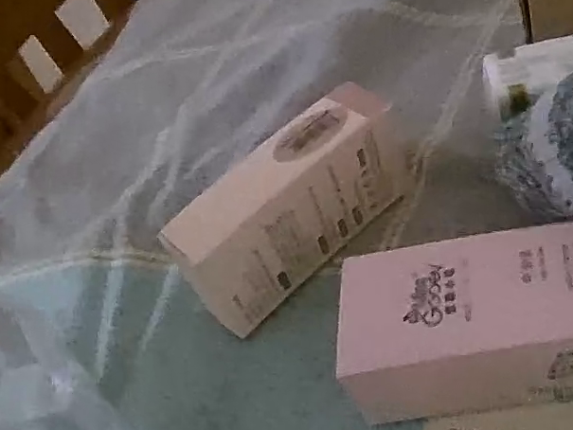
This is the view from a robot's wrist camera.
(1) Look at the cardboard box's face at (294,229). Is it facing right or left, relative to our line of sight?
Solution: Right
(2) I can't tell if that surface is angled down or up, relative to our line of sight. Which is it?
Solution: Down
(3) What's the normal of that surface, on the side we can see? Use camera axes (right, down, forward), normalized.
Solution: x=0.58, y=0.42, z=-0.69
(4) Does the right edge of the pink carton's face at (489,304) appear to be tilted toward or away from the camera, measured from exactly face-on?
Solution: Toward
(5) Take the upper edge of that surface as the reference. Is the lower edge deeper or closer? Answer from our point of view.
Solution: Closer
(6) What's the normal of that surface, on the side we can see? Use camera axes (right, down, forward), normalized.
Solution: x=-0.39, y=-0.66, z=-0.64
